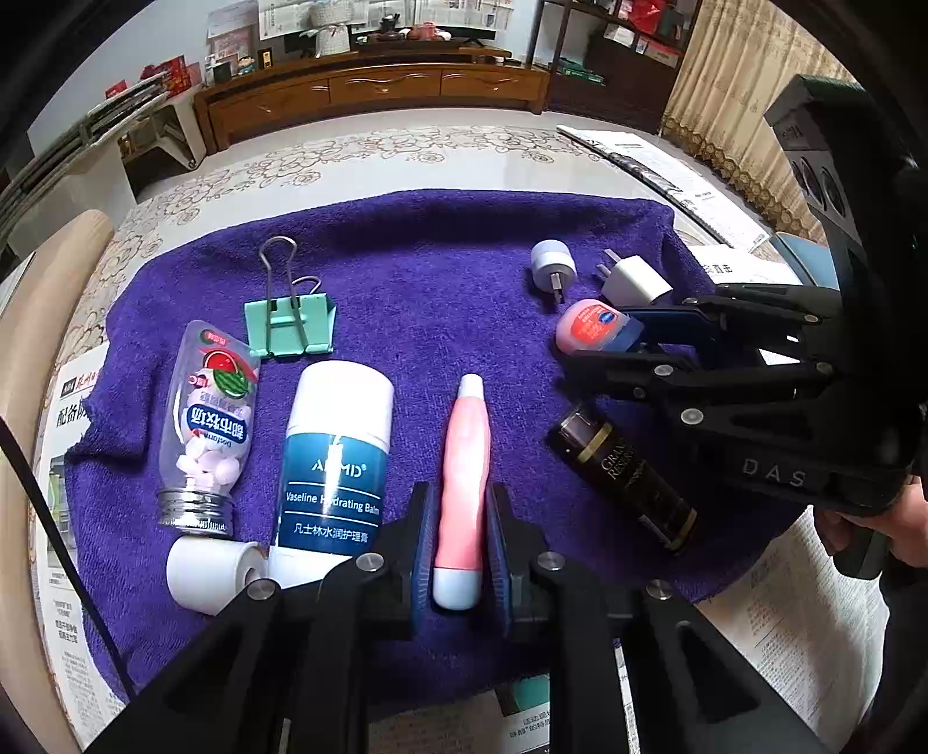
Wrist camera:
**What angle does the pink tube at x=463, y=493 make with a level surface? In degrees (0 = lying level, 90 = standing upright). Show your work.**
Ends: lower x=454, y=611; upper x=471, y=374
Axis, upper to lower (right, down, forward): [-0.07, 0.85, -0.53]
Up: [0.09, -0.54, -0.84]
Result: 1 degree

